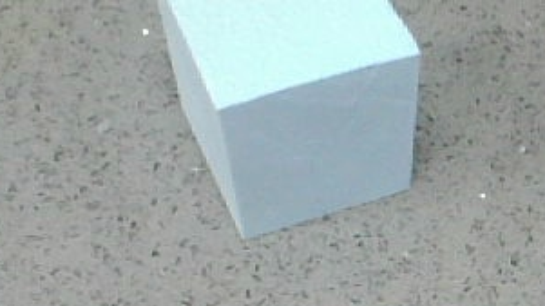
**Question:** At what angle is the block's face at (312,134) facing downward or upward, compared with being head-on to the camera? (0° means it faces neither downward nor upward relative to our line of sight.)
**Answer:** 48 degrees downward

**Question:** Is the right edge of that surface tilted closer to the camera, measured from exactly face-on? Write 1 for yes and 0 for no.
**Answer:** 0

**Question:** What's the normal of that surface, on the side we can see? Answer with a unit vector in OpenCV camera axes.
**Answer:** x=0.33, y=0.70, z=-0.63

